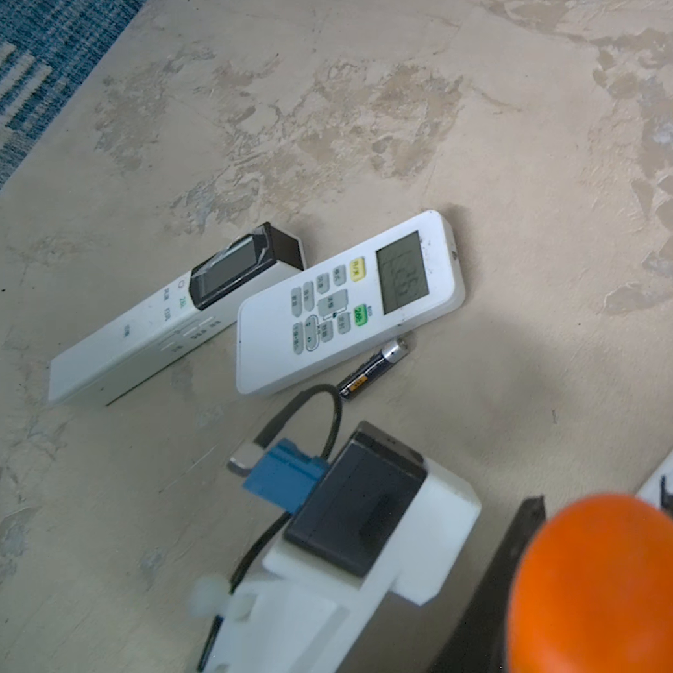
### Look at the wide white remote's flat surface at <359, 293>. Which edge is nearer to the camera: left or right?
Right.

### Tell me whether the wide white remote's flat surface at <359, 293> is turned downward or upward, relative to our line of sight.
Up.

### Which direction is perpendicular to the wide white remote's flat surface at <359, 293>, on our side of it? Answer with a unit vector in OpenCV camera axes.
x=-0.67, y=-0.25, z=-0.70

